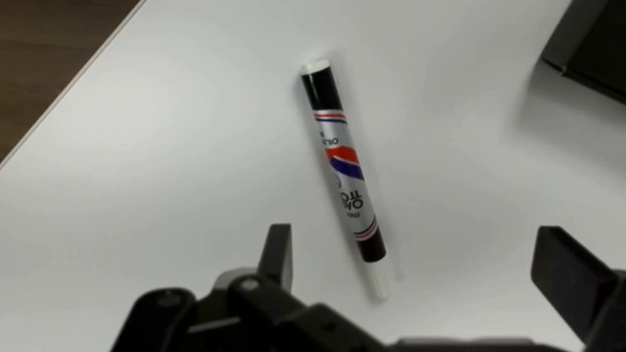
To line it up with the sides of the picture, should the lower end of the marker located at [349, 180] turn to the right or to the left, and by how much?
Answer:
turn it 17° to the left
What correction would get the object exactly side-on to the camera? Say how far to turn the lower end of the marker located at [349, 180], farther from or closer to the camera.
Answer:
turn it 24° closer to the camera
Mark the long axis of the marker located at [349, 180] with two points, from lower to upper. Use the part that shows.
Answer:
[385, 298] and [313, 62]
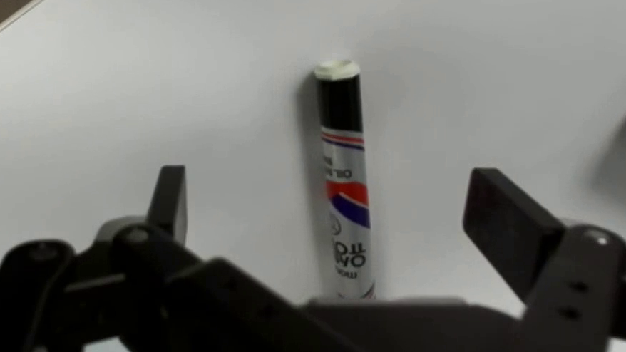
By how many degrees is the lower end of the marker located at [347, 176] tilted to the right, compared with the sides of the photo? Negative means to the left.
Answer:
5
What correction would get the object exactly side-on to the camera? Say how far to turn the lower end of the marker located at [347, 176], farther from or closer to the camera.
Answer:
turn it 26° closer to the camera
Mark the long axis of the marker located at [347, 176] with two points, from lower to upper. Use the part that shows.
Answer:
[357, 298] and [337, 60]
